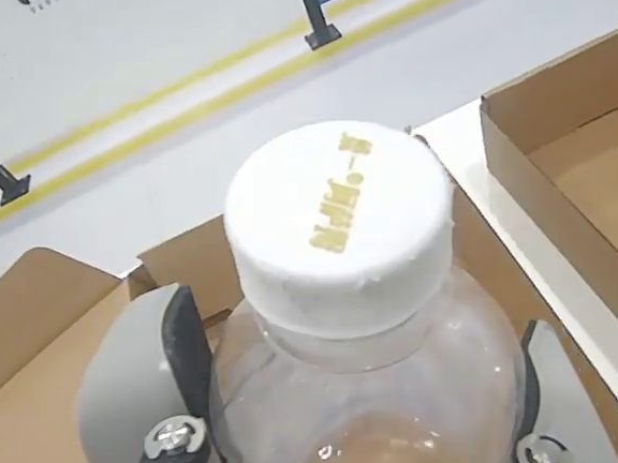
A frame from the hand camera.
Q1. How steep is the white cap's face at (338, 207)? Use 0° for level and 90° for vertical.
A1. 13°

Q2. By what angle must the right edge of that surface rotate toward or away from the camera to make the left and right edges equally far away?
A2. turn it away from the camera by 6°

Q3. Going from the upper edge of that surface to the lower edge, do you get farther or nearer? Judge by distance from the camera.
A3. nearer

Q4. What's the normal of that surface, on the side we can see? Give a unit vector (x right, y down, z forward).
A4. (-0.12, -0.62, -0.77)

